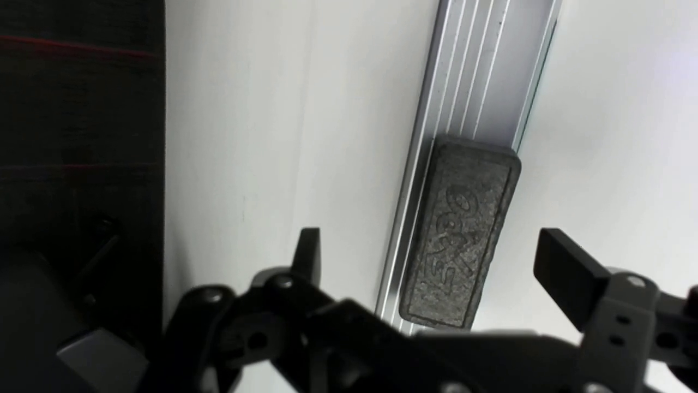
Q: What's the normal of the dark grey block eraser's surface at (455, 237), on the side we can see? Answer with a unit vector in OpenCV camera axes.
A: (-0.17, 0.26, -0.95)
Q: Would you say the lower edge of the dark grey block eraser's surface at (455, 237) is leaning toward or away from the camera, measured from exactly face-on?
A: away
